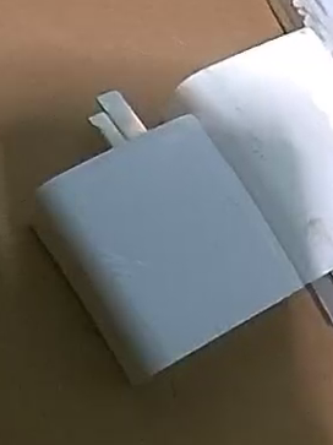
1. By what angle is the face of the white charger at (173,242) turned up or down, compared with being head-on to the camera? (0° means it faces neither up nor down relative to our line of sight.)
17 degrees up
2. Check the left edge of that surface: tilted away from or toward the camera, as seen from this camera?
Toward
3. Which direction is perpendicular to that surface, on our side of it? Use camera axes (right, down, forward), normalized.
(0.26, -0.31, -0.92)
